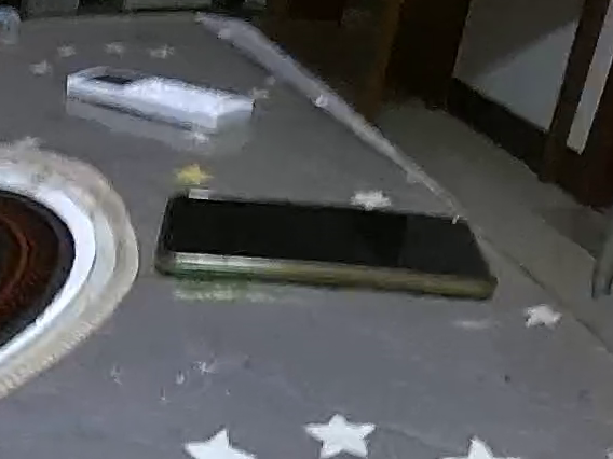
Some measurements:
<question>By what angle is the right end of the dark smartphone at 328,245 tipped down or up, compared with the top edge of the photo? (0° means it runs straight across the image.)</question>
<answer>Down by 6°.</answer>
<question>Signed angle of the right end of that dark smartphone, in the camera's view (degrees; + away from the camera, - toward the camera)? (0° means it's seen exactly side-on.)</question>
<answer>5</answer>
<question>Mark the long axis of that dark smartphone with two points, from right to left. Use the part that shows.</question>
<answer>497,267 and 158,230</answer>
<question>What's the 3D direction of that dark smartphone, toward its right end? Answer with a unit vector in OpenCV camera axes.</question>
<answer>[0.99, 0.12, 0.06]</answer>
